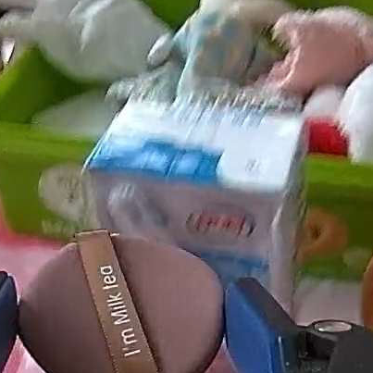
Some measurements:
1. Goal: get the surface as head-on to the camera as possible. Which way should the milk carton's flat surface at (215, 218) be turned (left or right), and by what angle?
turn it right by 17 degrees
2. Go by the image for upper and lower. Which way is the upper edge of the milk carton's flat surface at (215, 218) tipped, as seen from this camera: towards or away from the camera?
towards
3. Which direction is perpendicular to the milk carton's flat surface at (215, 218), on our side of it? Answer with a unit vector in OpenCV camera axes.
(-0.27, 0.58, -0.77)
